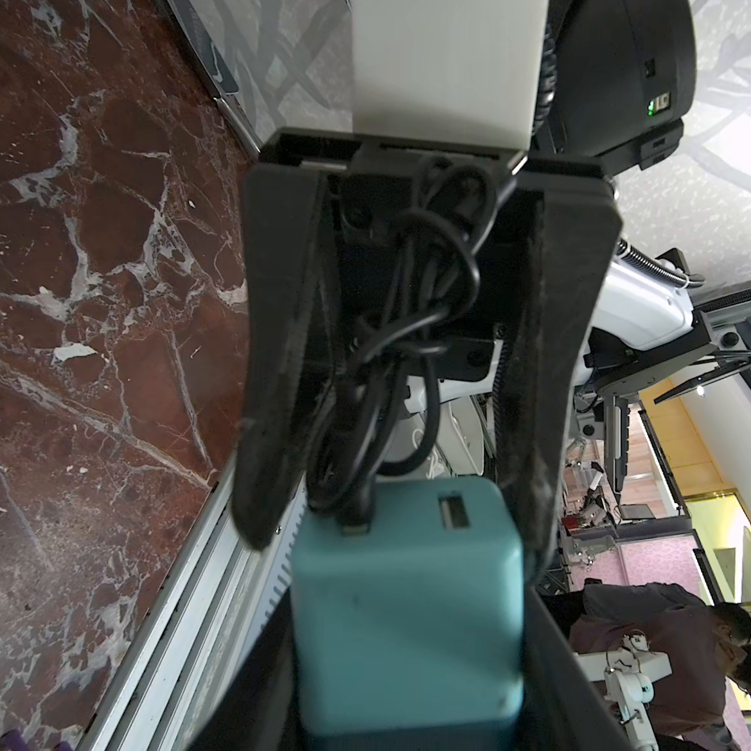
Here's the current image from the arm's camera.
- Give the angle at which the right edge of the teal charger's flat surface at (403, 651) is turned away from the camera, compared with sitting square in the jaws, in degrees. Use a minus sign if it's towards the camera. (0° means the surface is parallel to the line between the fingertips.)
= 3
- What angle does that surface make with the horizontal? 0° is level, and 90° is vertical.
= 70°
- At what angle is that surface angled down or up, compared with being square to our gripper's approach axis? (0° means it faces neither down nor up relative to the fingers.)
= Up by 20°
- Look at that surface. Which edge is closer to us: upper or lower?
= Upper
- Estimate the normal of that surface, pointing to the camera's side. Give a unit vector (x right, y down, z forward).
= x=-0.04, y=0.13, z=-0.99
